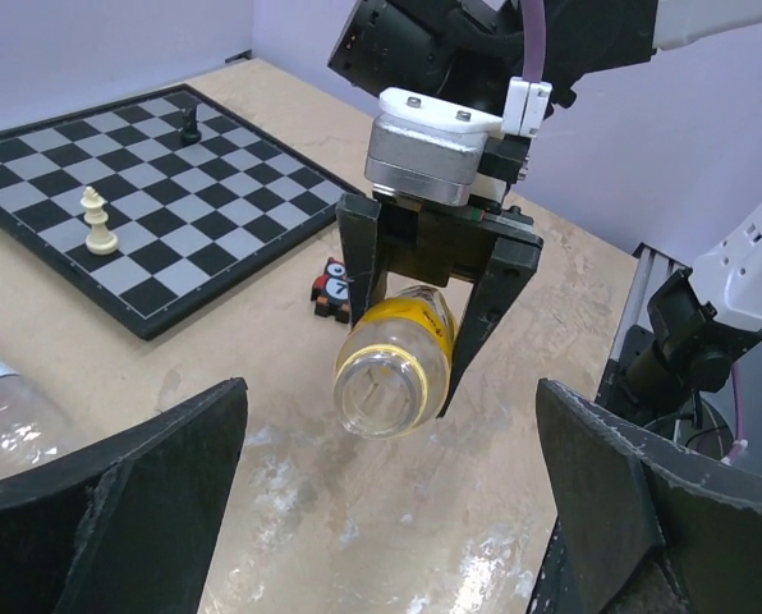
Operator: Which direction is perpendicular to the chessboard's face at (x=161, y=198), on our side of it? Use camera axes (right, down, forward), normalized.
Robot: x=0.21, y=-0.66, z=-0.72
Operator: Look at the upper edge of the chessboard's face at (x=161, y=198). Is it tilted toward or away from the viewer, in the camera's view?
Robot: Away from the viewer
